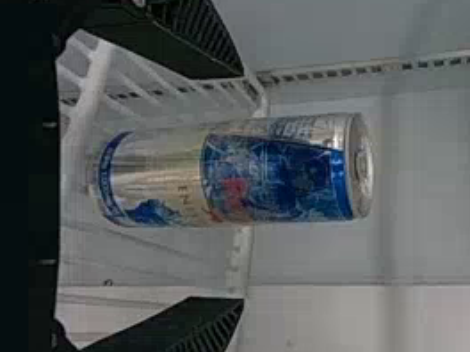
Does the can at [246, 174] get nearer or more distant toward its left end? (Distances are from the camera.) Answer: more distant
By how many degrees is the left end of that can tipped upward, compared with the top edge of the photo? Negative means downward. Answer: -3
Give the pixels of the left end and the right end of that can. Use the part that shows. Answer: [89, 184] and [372, 167]
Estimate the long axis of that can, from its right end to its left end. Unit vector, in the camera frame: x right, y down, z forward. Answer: [-0.85, 0.06, 0.52]
